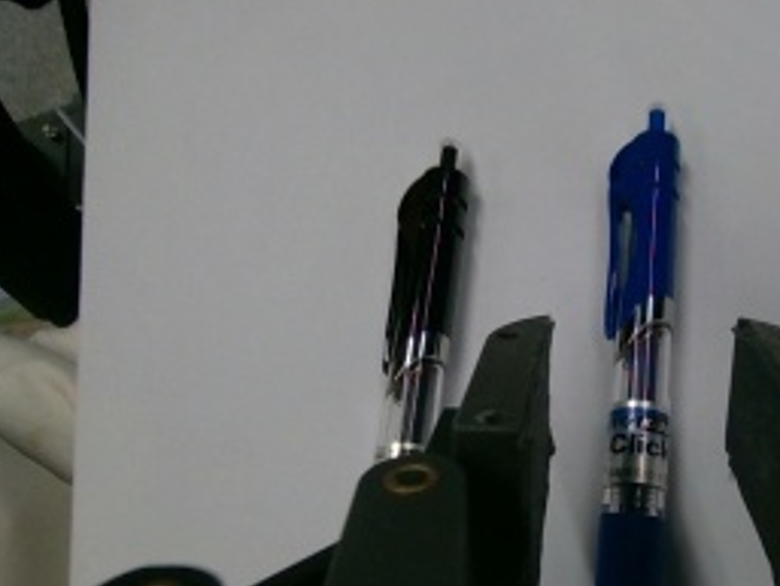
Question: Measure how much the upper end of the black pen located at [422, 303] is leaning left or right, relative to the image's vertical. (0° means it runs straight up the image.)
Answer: 7 degrees right

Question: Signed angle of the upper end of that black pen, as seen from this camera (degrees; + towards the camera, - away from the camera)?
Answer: -27

